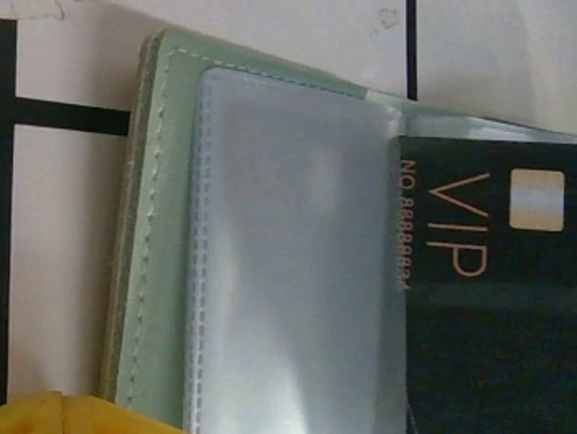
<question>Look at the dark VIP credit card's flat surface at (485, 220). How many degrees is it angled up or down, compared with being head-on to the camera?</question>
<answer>3° up</answer>
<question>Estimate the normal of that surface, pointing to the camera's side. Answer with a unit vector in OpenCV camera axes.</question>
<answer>x=0.06, y=-0.06, z=-1.00</answer>
